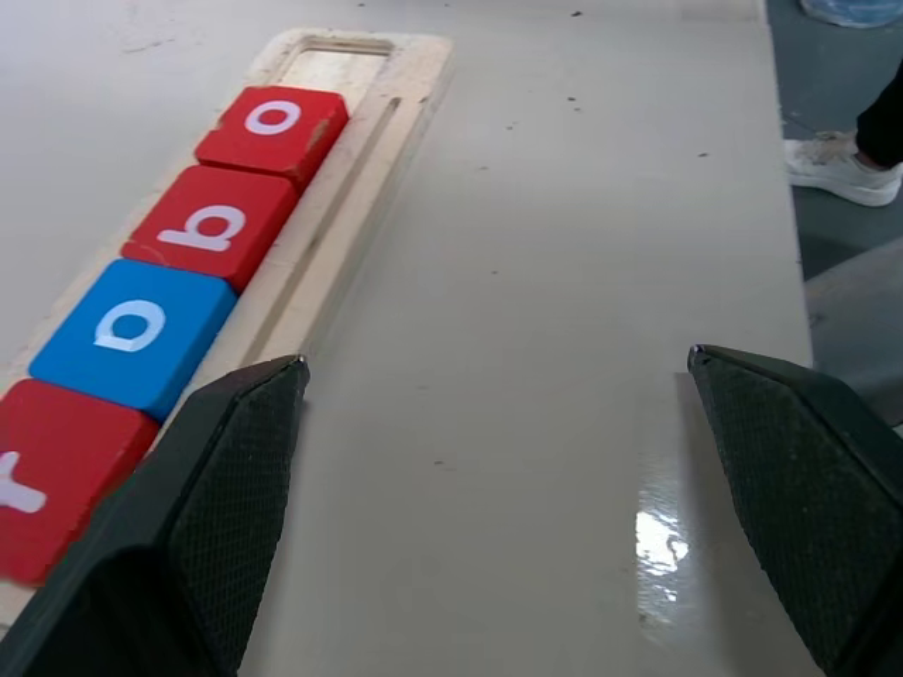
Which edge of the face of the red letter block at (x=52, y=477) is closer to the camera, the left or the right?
The right edge.
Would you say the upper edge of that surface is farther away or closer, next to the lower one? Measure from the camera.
Farther away.
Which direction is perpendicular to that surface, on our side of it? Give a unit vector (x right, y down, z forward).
(-0.08, -0.57, -0.82)
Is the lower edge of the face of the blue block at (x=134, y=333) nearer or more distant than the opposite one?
Nearer.
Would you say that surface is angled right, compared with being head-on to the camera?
No.
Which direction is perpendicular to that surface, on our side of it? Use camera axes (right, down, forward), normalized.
(-0.07, -0.57, -0.82)
